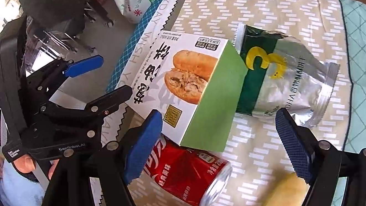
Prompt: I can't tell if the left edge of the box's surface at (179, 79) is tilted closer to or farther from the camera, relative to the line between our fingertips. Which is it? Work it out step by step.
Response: Normal (right, down, forward): x=-0.52, y=-0.27, z=-0.81
Line between the fingertips: x=0.98, y=0.02, z=-0.20
Result: Farther

